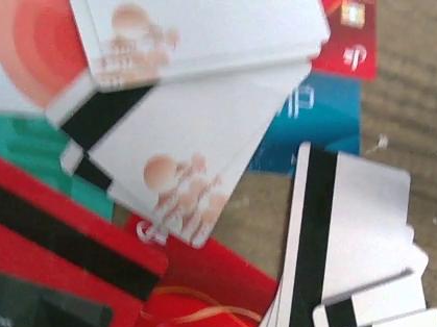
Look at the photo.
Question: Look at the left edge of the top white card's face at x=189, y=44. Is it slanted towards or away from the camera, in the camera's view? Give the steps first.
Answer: Normal (right, down, forward): x=0.29, y=-0.21, z=-0.93
Result: towards the camera

